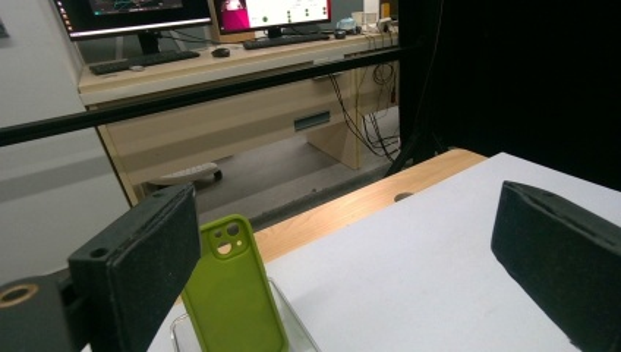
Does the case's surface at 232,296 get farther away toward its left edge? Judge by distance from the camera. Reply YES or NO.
NO
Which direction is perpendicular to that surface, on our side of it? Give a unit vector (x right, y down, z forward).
[0.40, -0.03, -0.91]
